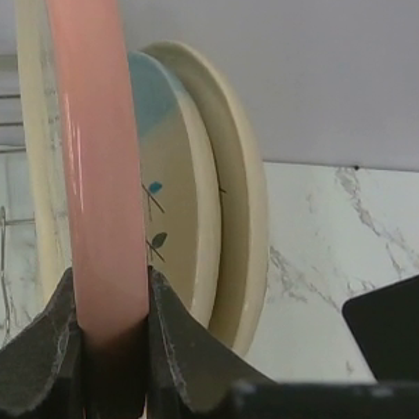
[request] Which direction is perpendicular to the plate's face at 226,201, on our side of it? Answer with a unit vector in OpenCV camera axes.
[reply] (-0.75, -0.09, -0.65)
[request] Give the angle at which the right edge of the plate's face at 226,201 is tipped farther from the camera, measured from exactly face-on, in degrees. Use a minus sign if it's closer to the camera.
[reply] -47
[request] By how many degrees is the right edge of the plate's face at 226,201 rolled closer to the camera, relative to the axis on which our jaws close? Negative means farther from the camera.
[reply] 57
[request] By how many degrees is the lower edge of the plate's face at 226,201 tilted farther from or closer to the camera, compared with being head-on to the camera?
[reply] Closer by 8 degrees
